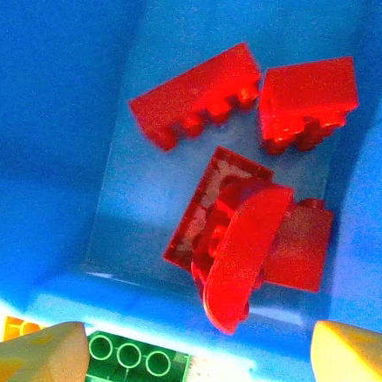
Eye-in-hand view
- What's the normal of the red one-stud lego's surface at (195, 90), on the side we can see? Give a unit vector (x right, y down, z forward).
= (-0.15, -0.07, -0.99)
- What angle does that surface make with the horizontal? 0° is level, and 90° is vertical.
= 2°.
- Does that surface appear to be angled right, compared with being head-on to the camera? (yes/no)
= No.
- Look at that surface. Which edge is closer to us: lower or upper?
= The lower edge.
